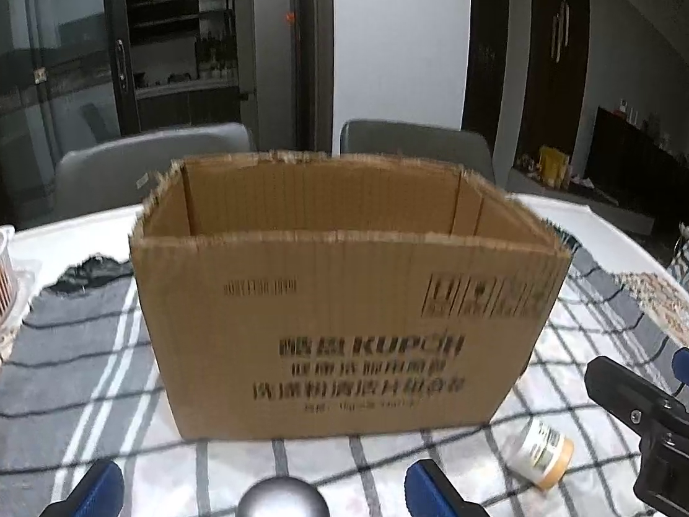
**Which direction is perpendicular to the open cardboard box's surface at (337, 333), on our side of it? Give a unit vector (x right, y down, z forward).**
[0.17, 0.50, -0.85]

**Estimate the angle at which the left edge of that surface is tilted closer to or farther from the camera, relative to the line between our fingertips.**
0°.

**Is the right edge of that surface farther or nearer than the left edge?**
Farther.

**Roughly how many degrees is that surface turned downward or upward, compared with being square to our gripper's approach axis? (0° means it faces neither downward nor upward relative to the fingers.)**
Down by 30°.

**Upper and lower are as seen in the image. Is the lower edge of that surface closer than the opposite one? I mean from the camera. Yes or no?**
No.

